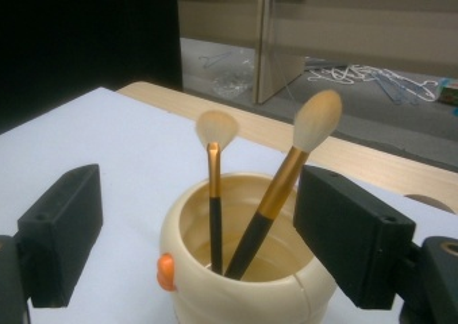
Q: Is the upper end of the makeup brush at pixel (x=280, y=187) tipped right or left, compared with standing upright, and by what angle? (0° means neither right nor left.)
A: 21° right
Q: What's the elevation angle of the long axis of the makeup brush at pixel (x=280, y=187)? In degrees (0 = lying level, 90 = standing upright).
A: 56°
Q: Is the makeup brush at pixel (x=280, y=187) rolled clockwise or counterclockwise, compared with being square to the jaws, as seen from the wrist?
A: Clockwise
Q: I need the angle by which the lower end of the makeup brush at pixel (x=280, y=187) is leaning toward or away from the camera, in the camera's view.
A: 13° away
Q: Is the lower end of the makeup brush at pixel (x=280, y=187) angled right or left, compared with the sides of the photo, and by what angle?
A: 29° left
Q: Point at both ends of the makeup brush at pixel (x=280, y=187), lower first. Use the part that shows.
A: (x=229, y=278) and (x=333, y=91)
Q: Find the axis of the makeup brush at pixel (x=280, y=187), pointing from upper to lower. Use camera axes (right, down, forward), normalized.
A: (-0.42, 0.89, 0.21)
